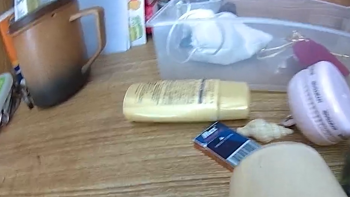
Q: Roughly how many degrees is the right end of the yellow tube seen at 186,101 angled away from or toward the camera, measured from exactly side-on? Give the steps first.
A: Ends: right 250,100; left 122,106
Axis, left to right (right, down, forward): x=0.98, y=-0.03, z=-0.19
Result: 9 degrees toward.
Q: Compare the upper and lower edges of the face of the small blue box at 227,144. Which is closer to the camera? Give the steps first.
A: Normal (right, down, forward): x=-0.12, y=-0.81, z=-0.57
Result: Lower.
